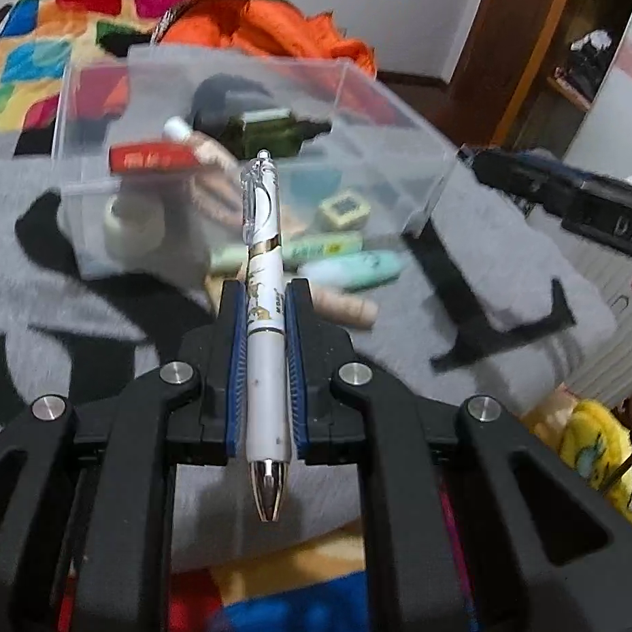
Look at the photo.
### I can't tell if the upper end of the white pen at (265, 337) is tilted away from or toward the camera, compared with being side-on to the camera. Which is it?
Away

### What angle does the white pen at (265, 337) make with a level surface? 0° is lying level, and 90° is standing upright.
1 deg

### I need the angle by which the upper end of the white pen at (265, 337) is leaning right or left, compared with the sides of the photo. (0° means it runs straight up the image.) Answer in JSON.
{"direction": "left", "degrees": 1}

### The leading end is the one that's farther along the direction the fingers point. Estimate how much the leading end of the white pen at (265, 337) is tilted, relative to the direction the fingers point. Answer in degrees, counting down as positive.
-20

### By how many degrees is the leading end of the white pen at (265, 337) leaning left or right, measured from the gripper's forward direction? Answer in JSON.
{"direction": "left", "degrees": 1}

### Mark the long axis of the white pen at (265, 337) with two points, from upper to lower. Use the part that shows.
(261, 151) and (269, 520)

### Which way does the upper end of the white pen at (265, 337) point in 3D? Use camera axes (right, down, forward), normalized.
x=-0.10, y=-0.80, z=0.59

